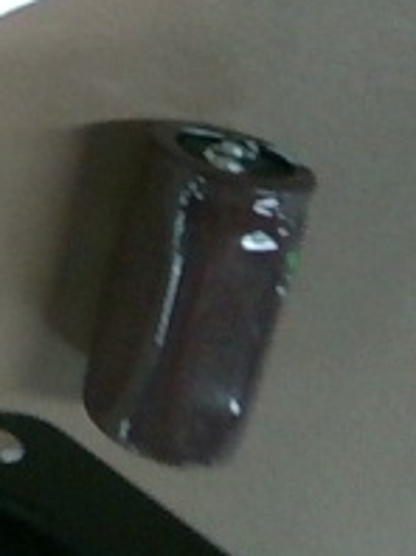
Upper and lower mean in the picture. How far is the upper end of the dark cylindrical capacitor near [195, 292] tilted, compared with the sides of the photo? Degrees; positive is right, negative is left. 15
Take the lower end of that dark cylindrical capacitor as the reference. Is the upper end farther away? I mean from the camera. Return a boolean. False
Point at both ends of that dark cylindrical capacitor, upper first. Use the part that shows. [236, 134] and [151, 458]
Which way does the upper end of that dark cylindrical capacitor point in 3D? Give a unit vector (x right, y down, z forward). (0.27, -0.89, -0.38)
